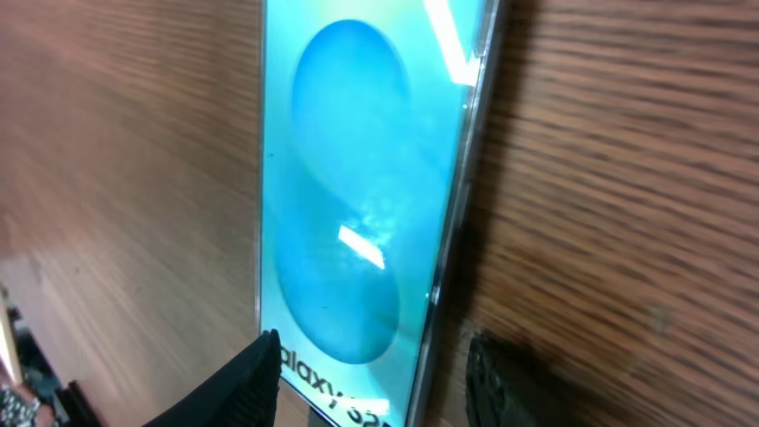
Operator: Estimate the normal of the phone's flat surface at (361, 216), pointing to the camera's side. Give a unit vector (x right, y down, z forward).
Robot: (-0.60, 0.19, -0.77)
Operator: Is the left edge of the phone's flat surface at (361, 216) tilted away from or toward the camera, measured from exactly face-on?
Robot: Away.
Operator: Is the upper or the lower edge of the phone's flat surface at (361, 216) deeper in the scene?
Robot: Lower.
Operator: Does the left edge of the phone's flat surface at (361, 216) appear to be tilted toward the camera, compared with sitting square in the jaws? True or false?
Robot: False.
